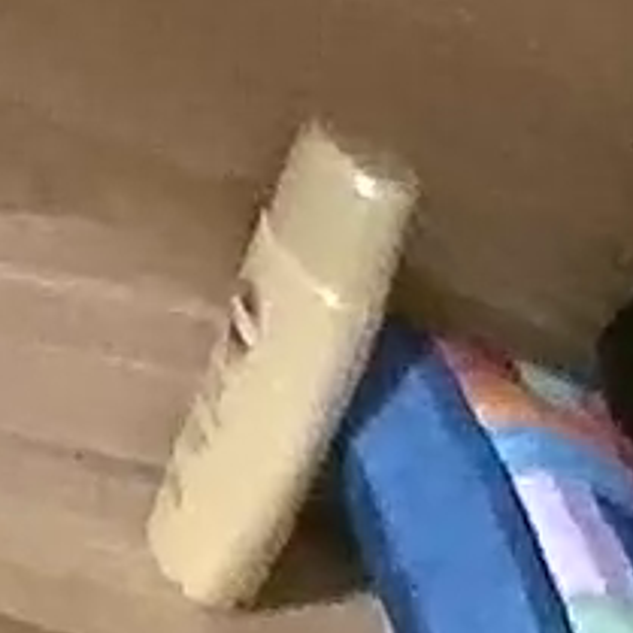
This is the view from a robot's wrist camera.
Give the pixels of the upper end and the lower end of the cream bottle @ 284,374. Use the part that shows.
365,146 and 192,598

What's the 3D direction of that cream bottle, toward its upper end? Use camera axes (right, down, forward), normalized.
[0.36, -0.86, -0.36]

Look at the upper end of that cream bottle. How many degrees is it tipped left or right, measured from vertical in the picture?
21 degrees right.

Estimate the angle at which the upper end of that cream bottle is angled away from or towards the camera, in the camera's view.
24 degrees towards.

